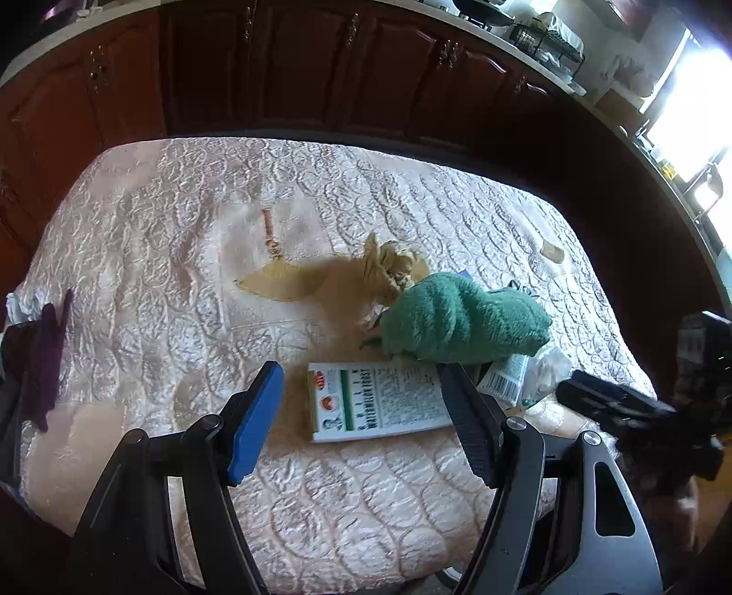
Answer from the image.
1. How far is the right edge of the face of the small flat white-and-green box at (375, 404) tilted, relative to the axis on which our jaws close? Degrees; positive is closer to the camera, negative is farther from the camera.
-13
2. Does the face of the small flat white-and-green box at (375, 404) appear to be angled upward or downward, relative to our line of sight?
Up.
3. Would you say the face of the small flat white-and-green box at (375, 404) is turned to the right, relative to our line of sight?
Yes.
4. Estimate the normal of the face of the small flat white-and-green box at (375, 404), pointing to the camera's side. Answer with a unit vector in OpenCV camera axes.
[0.26, -0.52, -0.81]
